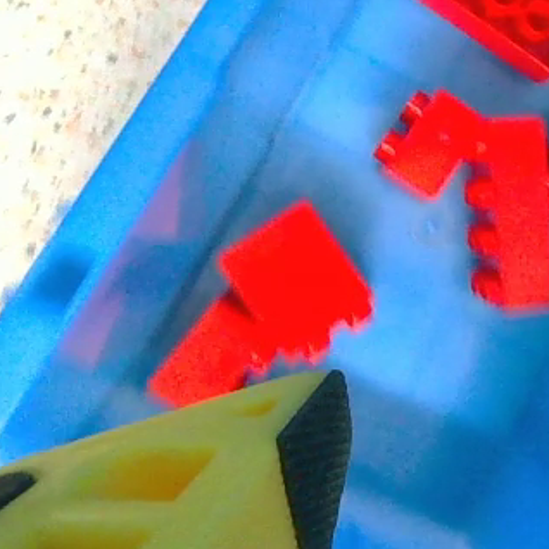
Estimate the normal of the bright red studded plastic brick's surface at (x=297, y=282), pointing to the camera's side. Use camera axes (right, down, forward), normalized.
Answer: (-0.07, 0.09, -0.99)
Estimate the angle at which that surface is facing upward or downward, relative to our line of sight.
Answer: down by 6 deg
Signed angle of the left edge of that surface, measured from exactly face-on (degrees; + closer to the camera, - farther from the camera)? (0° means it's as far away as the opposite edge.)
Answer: -2
